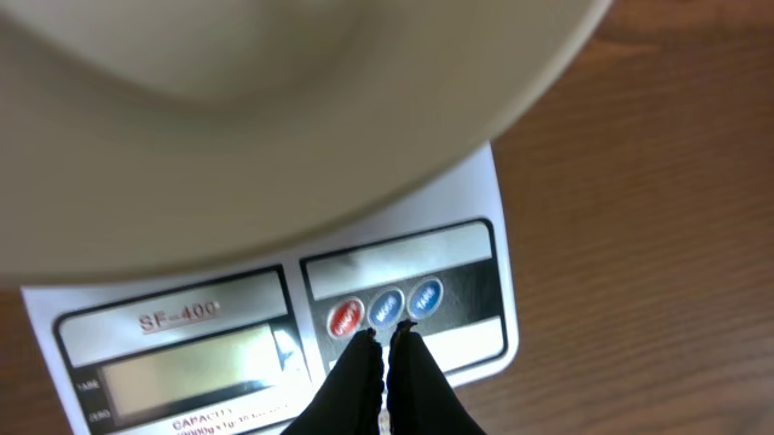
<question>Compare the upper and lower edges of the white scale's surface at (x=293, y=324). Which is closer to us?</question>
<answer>The upper edge.</answer>
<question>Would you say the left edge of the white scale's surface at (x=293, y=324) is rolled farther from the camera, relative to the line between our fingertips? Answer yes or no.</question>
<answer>No.</answer>
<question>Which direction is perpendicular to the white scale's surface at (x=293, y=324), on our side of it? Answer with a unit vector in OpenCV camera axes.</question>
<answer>(0.20, 0.11, -0.97)</answer>
